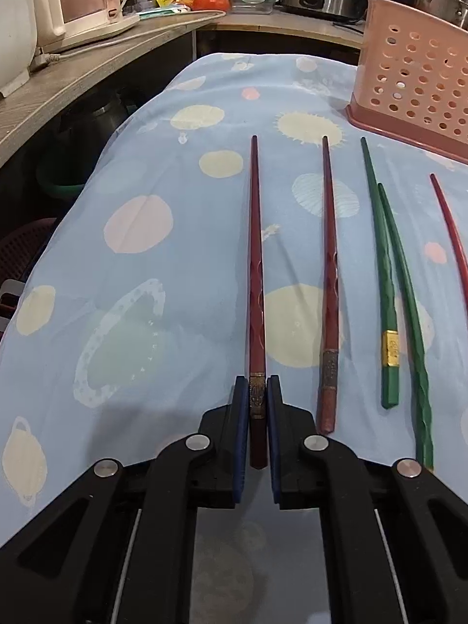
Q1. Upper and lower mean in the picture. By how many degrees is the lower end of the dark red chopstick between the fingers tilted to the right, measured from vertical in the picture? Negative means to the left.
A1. 1

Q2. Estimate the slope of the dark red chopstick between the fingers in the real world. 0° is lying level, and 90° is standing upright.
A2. 3°.

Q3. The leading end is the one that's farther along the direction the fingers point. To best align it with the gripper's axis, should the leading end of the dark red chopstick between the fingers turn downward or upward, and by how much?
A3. Turn it 44° downward.

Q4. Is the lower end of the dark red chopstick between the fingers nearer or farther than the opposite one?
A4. Nearer.

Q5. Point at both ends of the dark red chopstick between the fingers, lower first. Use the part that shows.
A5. (258, 469) and (253, 135)

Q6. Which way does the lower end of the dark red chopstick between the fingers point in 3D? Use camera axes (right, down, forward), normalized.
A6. (-0.03, 0.87, -0.50)

